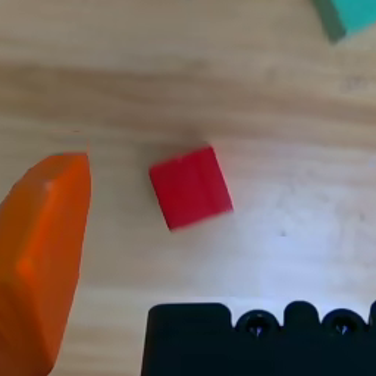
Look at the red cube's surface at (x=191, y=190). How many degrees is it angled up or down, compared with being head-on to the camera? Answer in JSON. {"direction": "down", "degrees": 4}
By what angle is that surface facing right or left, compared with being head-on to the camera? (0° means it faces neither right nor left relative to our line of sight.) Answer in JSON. {"direction": "left", "degrees": 2}
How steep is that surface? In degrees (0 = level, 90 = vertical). 1 degree.
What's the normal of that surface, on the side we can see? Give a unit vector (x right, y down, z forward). [-0.04, 0.07, -1.00]
